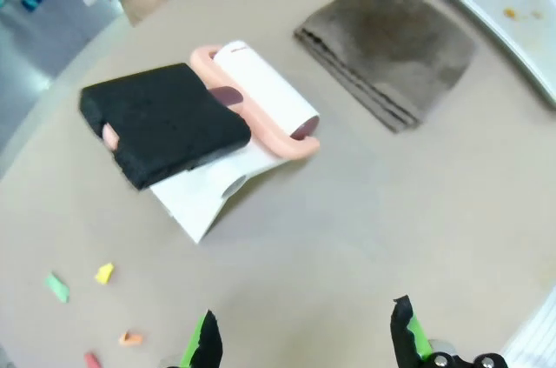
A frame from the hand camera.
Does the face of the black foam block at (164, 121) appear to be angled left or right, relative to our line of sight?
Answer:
Right
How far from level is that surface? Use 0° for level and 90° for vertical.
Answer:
42°
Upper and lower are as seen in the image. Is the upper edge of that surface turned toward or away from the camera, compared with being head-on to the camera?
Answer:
Away
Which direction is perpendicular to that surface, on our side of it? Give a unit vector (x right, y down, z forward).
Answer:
x=0.48, y=-0.57, z=-0.67
